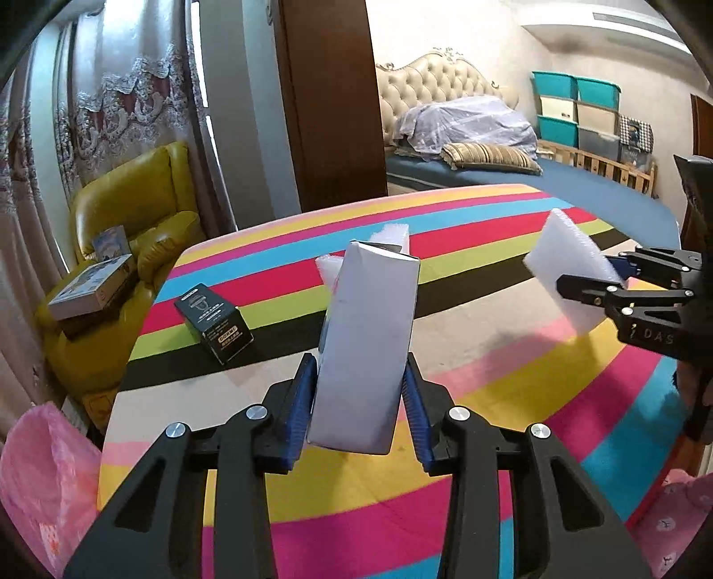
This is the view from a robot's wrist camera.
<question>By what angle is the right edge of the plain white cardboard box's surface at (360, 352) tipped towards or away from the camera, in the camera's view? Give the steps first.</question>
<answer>Normal (right, down, forward): [0.15, -0.20, -0.97]
Result: 9 degrees away.</answer>
